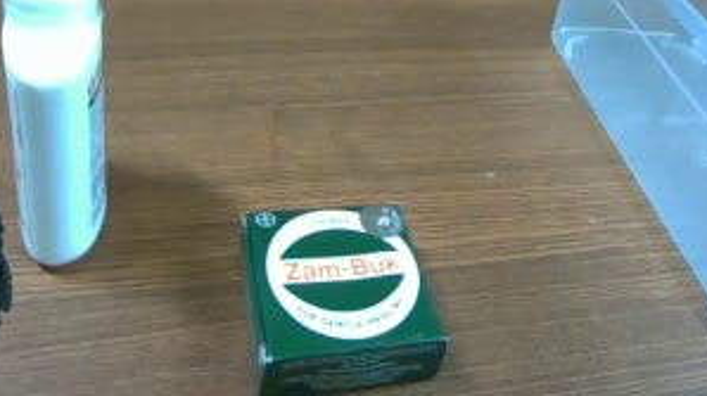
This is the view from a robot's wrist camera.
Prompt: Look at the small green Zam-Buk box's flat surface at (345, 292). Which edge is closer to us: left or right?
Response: The left edge.

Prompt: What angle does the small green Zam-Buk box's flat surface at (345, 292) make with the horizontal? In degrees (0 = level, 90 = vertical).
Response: 2°.

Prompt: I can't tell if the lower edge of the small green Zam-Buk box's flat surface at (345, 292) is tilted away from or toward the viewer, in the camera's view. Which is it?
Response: Toward.

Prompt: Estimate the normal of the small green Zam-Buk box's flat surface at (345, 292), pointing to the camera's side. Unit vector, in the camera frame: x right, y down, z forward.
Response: (0.16, -0.67, -0.73)

